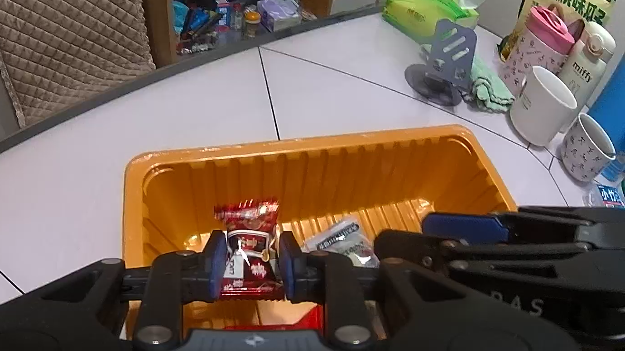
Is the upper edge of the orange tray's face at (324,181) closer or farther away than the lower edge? closer
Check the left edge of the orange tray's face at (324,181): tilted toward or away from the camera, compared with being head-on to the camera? toward the camera
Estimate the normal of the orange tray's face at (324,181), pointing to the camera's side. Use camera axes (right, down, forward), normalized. (0.33, 0.62, -0.71)
